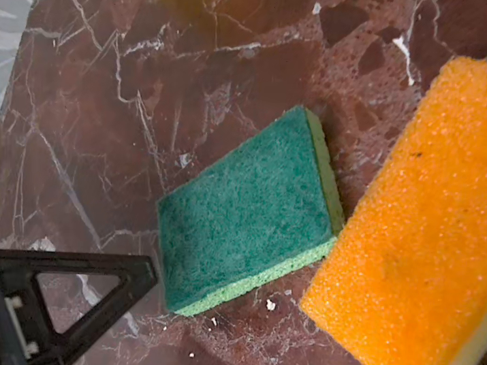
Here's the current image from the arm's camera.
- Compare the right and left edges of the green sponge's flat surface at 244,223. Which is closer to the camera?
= Right
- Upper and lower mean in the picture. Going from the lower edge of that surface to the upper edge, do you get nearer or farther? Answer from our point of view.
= Farther
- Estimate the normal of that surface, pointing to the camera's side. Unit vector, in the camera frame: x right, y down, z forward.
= (-0.65, -0.28, -0.71)
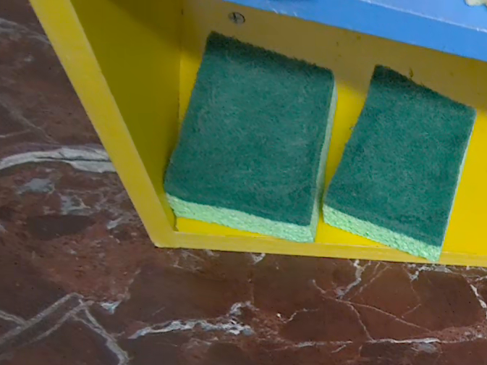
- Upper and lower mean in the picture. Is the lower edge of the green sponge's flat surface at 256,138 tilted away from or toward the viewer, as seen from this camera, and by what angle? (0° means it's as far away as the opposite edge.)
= 45° toward
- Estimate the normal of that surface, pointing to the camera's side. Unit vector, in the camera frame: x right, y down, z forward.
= (-0.10, -0.66, -0.74)
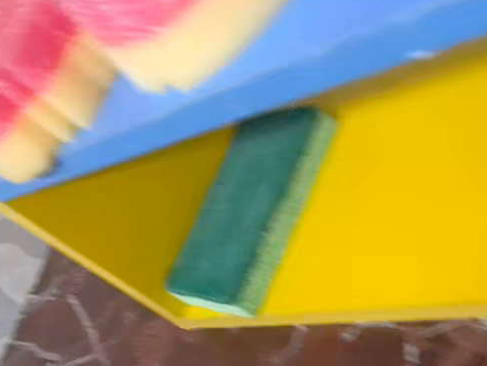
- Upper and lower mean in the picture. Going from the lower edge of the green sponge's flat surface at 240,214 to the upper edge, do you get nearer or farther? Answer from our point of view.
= Farther
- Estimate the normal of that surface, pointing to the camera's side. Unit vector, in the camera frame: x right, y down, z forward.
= (-0.67, -0.53, -0.52)
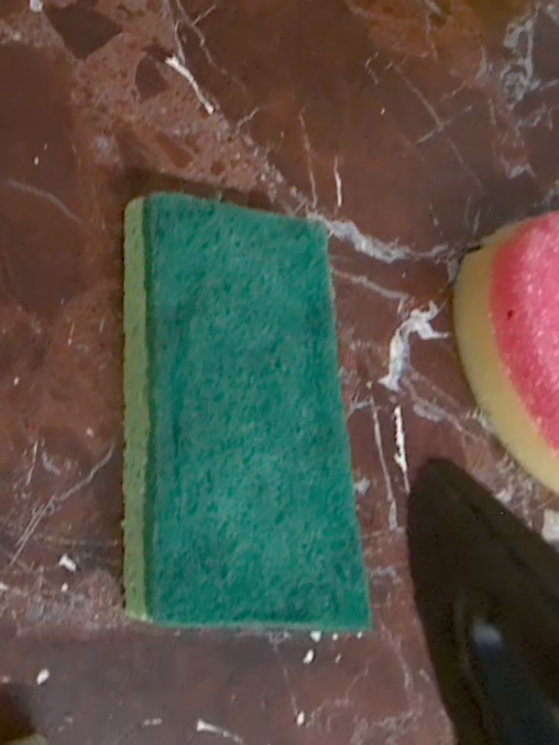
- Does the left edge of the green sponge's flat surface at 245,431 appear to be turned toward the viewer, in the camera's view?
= Yes
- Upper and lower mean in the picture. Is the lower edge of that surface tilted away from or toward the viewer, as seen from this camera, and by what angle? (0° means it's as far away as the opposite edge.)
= 6° toward
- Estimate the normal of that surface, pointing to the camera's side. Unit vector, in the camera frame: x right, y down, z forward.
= (0.55, -0.15, -0.82)
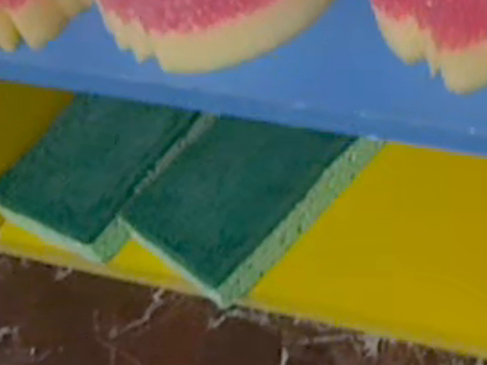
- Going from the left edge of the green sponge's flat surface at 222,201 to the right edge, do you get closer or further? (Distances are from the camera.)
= Closer
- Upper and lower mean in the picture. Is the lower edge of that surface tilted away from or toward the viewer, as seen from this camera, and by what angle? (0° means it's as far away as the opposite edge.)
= 39° toward
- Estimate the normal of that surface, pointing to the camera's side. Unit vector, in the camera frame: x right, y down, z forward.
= (-0.34, -0.60, -0.72)
